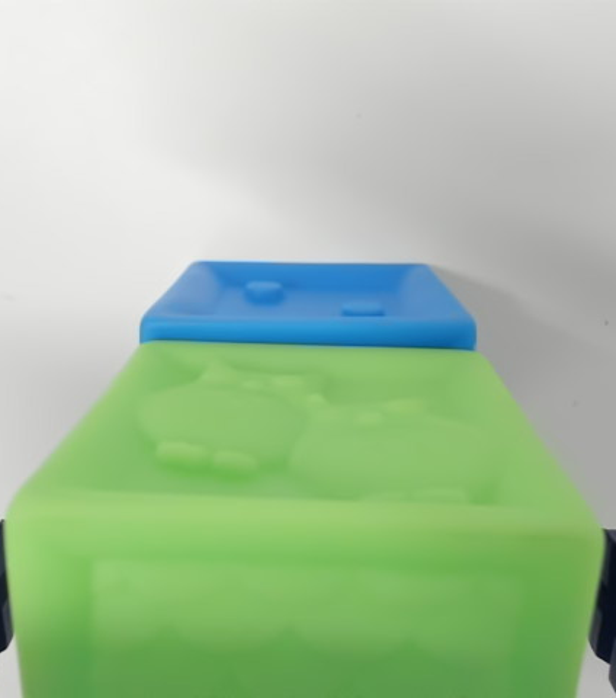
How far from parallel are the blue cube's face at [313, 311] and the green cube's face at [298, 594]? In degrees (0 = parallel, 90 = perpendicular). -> 87°.
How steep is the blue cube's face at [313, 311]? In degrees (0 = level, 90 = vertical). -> 89°.
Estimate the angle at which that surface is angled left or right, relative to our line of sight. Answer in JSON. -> {"direction": "none", "degrees": 0}
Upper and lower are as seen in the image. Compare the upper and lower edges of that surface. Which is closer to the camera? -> Lower.
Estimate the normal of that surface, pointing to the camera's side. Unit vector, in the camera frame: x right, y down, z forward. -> (0.00, -0.96, -0.27)
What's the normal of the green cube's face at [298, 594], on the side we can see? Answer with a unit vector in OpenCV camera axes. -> (0.00, 0.32, -0.95)
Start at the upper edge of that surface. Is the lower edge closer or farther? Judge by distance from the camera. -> Farther.
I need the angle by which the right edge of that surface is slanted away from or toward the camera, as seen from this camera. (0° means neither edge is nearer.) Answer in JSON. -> {"direction": "toward", "degrees": 1}
